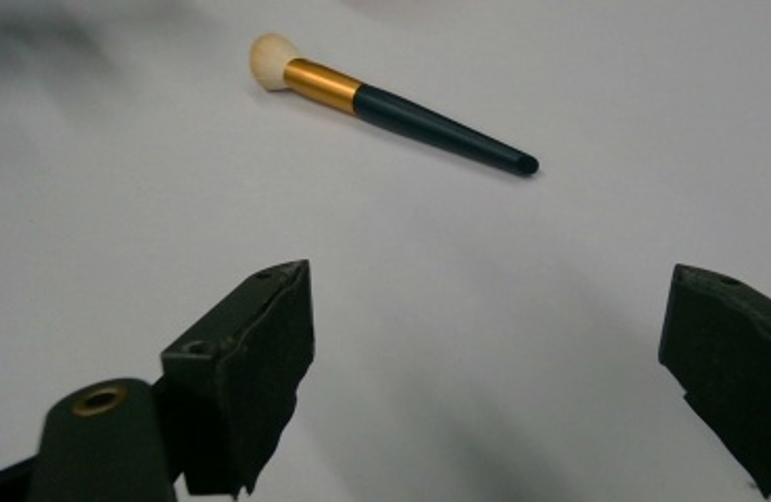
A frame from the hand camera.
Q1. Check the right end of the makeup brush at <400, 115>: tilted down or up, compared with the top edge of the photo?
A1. down

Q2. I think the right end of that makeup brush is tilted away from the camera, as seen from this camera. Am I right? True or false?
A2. false

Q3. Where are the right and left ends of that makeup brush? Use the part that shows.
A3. <535, 171> and <249, 54>

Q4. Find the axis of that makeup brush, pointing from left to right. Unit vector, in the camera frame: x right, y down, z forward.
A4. (0.81, 0.43, -0.40)

